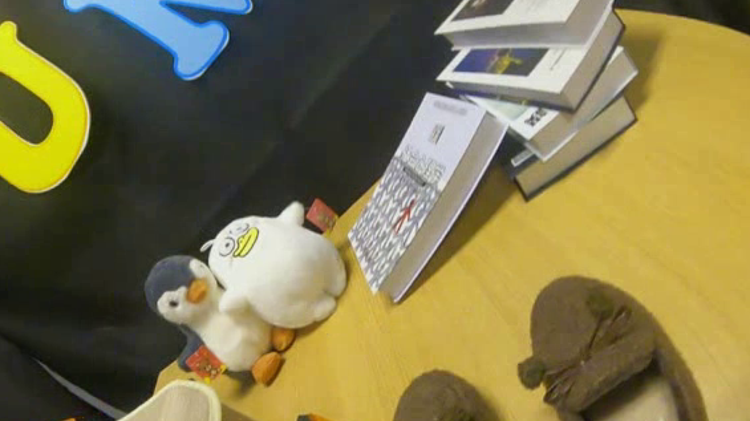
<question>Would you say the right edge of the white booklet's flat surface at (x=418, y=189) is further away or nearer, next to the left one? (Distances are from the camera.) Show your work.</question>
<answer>Normal (right, down, forward): (-0.84, -0.40, -0.37)
Result: nearer</answer>
